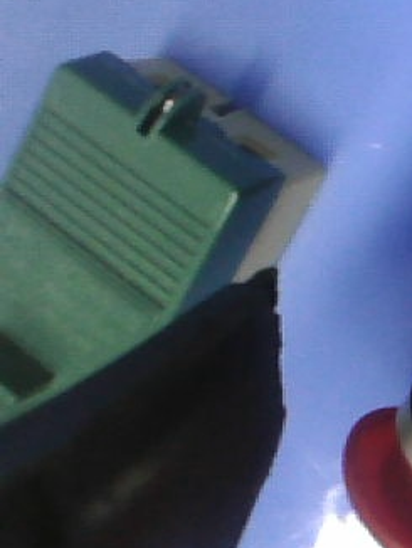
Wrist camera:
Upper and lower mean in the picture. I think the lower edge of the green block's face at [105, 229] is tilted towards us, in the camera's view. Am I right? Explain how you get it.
Normal (right, down, forward): (-0.59, 0.21, -0.78)
Result: No
